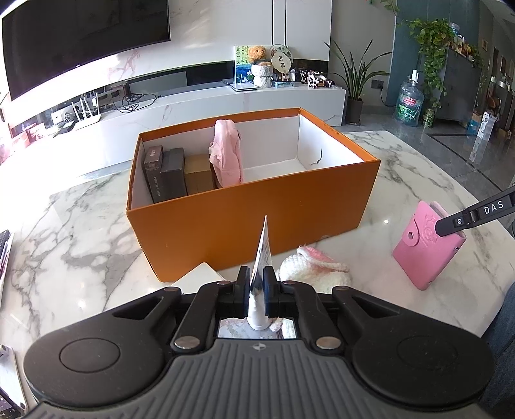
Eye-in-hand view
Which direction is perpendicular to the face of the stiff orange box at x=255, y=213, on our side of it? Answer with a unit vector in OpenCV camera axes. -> (0.34, 0.60, -0.72)
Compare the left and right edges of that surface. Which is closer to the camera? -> Left
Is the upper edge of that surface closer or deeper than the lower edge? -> Closer
